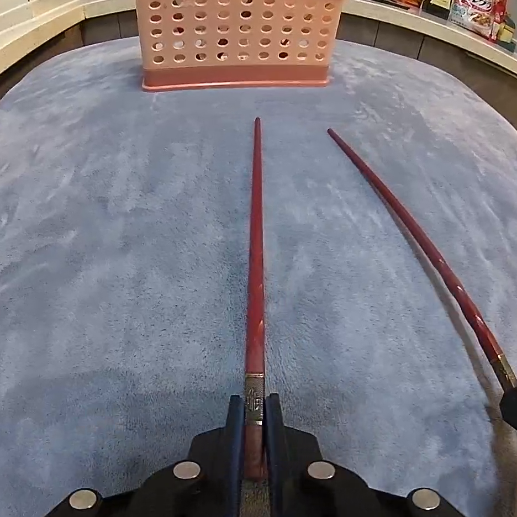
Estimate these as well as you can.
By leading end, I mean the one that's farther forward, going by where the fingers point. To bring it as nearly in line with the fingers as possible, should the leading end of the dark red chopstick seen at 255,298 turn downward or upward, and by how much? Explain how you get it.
Ends: upper 257,117; lower 254,479
Axis, lower to upper (right, down, forward): x=0.00, y=-0.78, z=0.63
Fingers: x=-0.02, y=-0.10, z=0.99
Result: turn it 46° down
